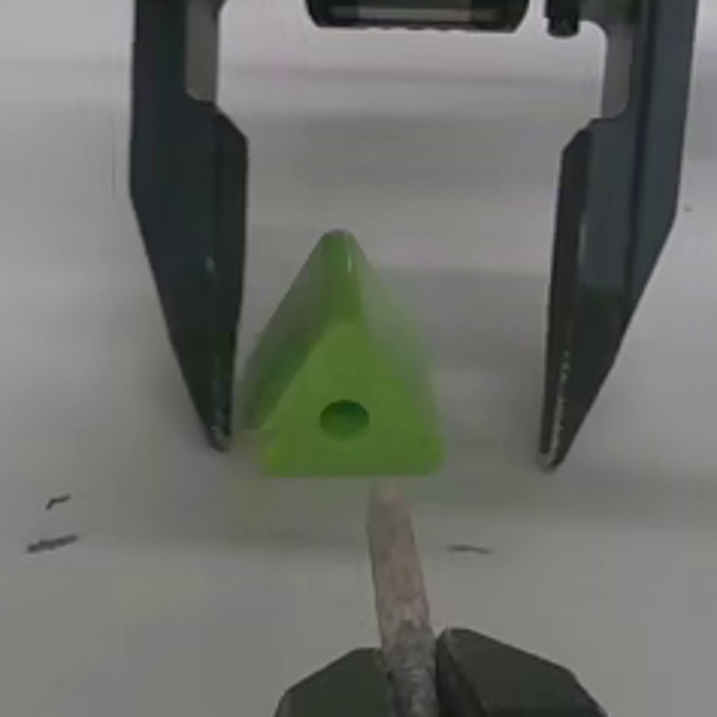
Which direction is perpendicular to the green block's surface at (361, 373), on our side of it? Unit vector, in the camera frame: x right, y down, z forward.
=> x=0.03, y=0.45, z=-0.89
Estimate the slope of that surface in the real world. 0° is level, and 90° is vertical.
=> 85 degrees
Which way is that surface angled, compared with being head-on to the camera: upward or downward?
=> down
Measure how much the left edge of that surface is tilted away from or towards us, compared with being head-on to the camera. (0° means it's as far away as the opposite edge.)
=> 2 degrees towards
